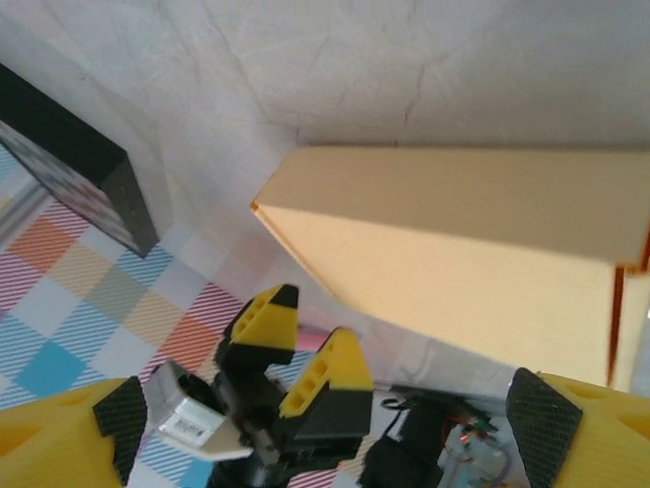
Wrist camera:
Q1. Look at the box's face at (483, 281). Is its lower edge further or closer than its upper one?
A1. Further

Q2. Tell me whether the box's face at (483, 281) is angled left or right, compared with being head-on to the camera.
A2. Left

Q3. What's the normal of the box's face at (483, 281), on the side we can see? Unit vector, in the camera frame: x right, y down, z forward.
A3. x=-0.51, y=0.77, z=-0.37

